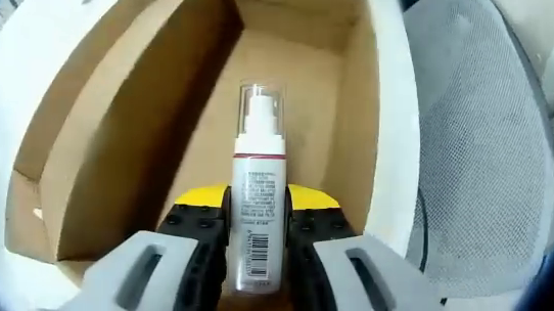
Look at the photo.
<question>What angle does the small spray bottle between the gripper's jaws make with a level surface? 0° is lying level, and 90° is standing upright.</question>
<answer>6°</answer>
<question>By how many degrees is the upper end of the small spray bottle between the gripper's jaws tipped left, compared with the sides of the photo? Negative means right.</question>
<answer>-2</answer>
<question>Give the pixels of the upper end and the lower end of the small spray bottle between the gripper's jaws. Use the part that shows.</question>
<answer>(261, 84) and (254, 293)</answer>
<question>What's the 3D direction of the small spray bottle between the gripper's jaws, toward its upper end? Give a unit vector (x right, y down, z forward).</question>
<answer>[0.01, -0.99, 0.13]</answer>
